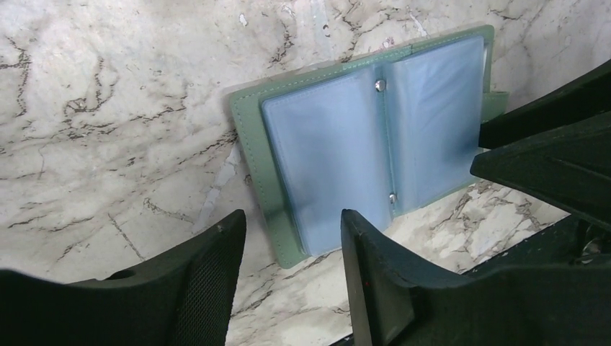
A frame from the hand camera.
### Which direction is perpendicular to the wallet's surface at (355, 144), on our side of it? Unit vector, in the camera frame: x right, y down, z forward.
(0.32, 0.32, -0.89)

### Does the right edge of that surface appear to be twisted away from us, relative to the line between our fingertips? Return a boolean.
True

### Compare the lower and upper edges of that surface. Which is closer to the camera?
Upper.

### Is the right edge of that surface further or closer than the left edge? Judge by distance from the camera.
Further.

